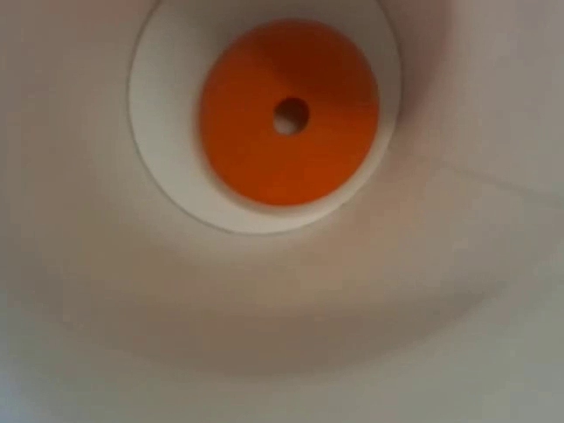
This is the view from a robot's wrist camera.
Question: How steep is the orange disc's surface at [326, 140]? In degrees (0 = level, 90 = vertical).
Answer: 7 degrees

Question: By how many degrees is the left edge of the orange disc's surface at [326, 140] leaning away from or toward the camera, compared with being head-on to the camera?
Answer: Toward by 8 degrees

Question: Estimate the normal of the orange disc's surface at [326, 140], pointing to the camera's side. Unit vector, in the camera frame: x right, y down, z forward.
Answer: x=0.07, y=0.12, z=-0.99

